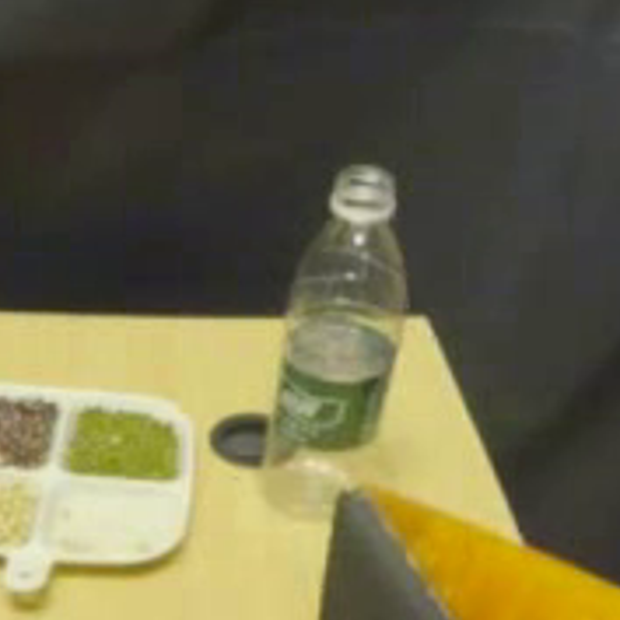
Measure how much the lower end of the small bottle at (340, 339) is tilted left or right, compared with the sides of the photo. 10° left.
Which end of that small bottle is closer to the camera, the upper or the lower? Upper.
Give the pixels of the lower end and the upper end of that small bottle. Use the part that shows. (305, 511) and (366, 165)
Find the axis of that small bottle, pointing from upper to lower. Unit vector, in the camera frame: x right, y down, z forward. (-0.11, 0.89, 0.45)
